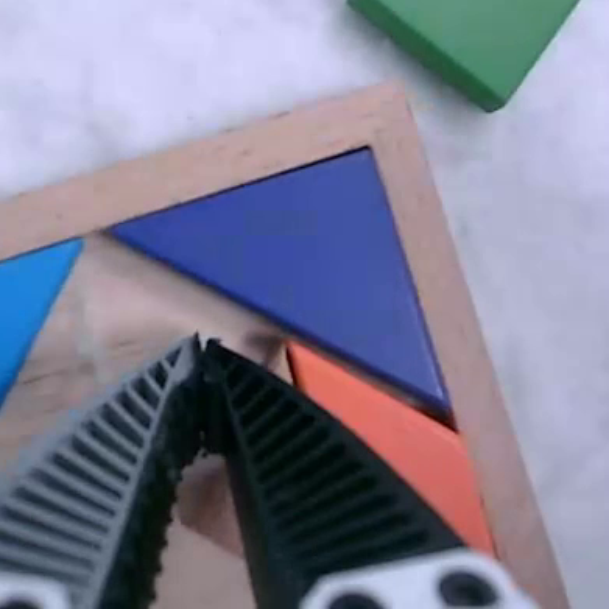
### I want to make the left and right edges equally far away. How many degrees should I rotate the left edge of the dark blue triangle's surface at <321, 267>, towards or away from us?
Turn it away from us by 12°.

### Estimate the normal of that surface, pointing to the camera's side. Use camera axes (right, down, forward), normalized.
x=0.18, y=0.03, z=-0.98

